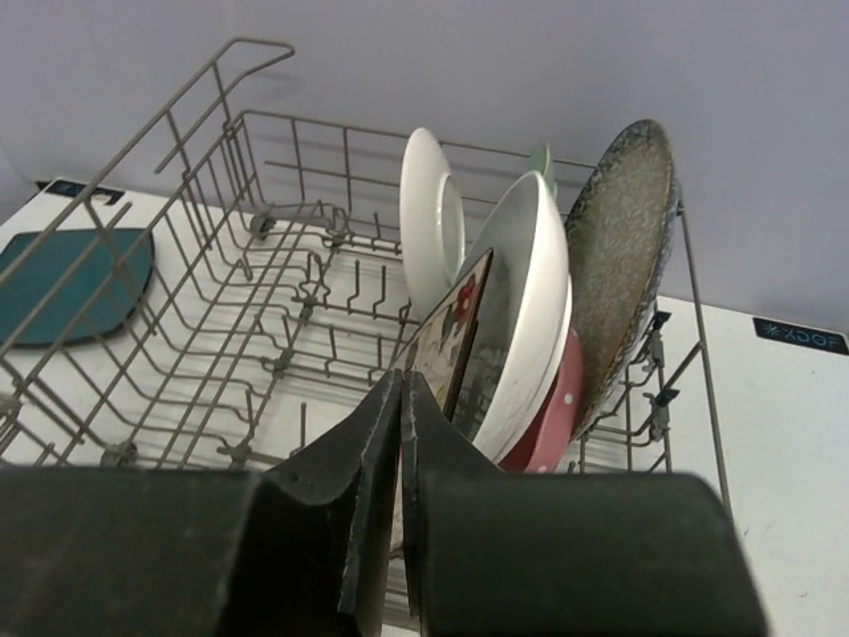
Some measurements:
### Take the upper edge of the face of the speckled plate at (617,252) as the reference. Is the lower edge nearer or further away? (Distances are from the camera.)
nearer

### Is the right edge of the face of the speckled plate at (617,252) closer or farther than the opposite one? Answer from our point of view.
closer

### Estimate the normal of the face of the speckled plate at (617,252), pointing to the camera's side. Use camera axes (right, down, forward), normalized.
[-0.96, -0.29, 0.00]

